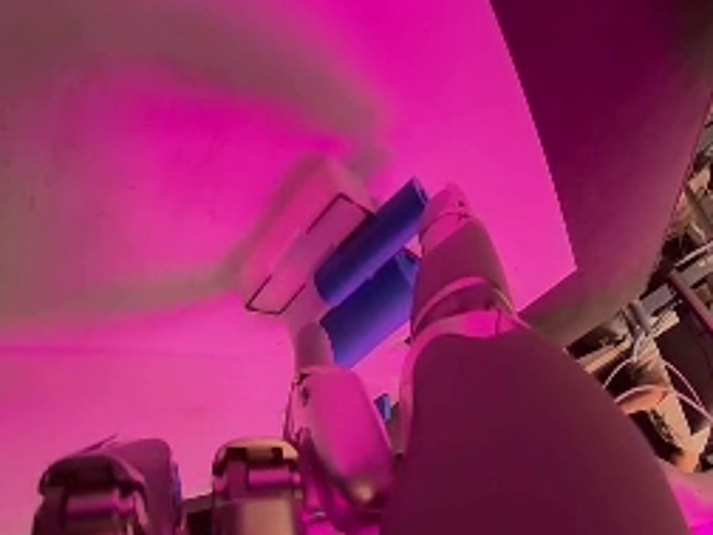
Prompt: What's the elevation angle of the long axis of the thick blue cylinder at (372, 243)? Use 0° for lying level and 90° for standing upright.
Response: 2 degrees.

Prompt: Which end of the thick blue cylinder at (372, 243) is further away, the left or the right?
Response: Left.

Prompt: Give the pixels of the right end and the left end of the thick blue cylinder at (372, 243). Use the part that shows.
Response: (426, 193) and (321, 295)

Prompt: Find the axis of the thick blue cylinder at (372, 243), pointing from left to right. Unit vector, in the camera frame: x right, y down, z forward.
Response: [0.70, -0.56, -0.44]

